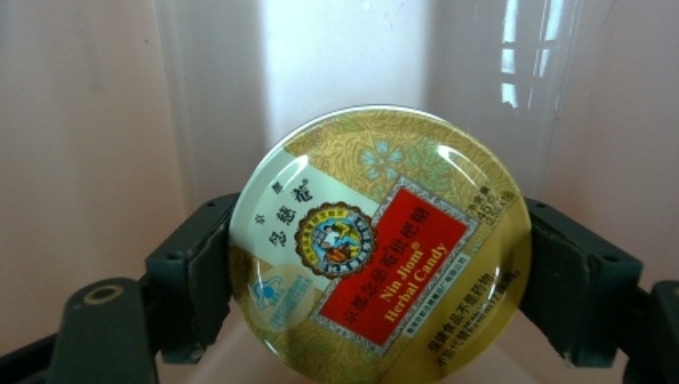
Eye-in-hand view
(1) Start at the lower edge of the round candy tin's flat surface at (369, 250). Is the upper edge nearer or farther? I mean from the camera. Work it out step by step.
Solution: Normal (right, down, forward): [0.01, 0.23, -0.97]
Result: Nearer
